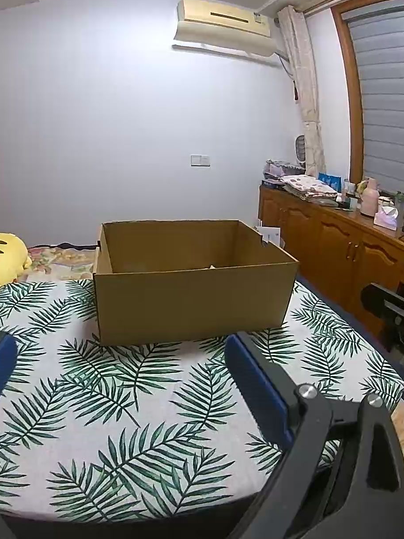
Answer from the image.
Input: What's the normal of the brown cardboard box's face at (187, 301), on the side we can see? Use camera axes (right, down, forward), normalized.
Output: [0.30, 0.46, -0.83]
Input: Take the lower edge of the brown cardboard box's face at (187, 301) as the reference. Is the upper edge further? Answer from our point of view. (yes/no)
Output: No
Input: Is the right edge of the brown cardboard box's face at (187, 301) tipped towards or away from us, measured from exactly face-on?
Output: Away
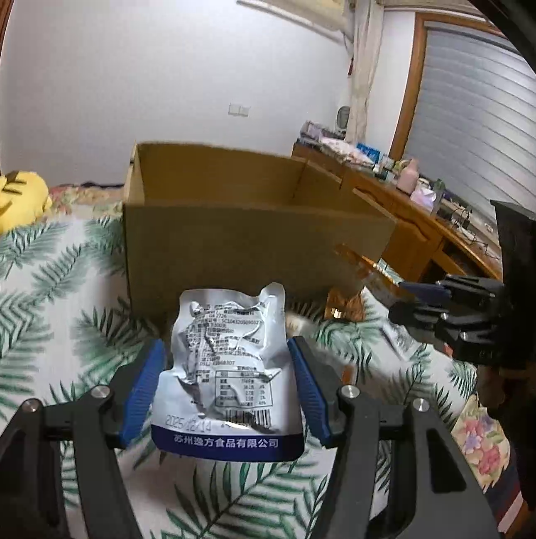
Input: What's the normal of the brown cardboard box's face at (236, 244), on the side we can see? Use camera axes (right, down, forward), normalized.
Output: [0.39, 0.65, -0.65]
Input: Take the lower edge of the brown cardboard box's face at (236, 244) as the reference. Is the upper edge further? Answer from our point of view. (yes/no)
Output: No
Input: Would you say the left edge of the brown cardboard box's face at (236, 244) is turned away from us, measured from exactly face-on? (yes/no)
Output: No
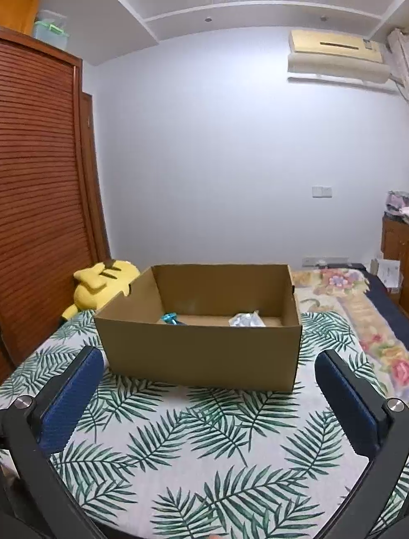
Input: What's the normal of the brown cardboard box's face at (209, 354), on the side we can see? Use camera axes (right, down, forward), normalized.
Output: [-0.21, 0.38, -0.90]
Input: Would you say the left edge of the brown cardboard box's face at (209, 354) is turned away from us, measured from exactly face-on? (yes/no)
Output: Yes
